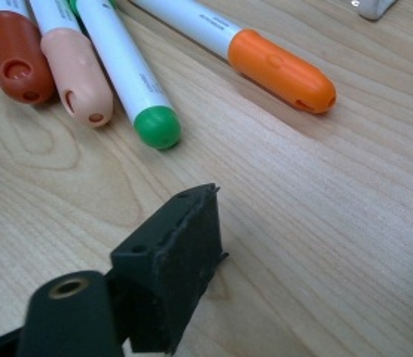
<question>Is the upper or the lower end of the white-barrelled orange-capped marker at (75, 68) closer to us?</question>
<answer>Lower</answer>
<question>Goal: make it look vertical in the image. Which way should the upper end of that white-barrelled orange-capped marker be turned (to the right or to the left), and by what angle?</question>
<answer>Turn it 19 degrees right</answer>
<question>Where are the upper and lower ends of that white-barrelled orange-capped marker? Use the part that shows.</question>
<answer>(51, 0) and (94, 126)</answer>
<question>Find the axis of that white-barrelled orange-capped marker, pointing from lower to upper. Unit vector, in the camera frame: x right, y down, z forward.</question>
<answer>x=-0.35, y=-0.79, z=0.51</answer>
